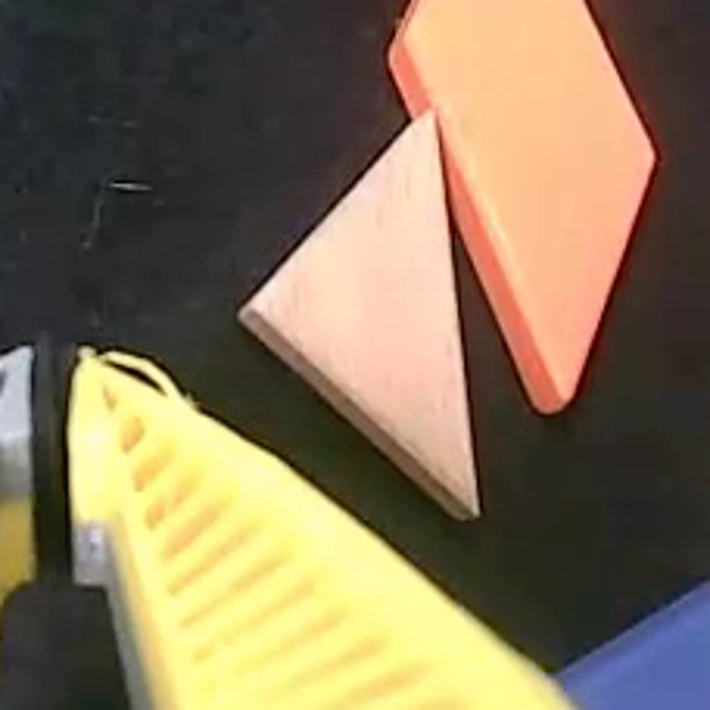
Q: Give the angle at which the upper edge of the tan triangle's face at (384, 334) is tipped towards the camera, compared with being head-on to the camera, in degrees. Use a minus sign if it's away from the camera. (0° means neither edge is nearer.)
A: -9
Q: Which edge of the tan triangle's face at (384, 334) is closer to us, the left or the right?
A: Left.
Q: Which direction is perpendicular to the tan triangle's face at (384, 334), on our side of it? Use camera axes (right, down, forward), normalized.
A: (0.34, -0.13, -0.93)
